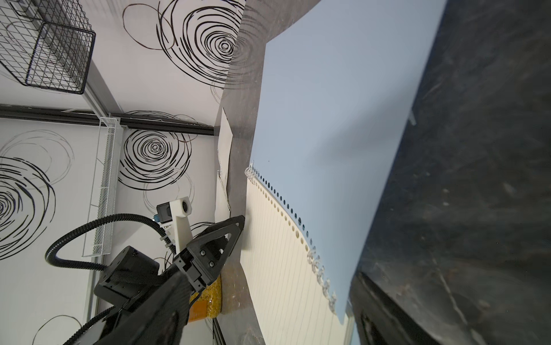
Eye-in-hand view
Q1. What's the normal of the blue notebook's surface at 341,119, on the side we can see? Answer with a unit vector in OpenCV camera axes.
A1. x=-0.91, y=0.00, z=-0.42

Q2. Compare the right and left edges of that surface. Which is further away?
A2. Left.

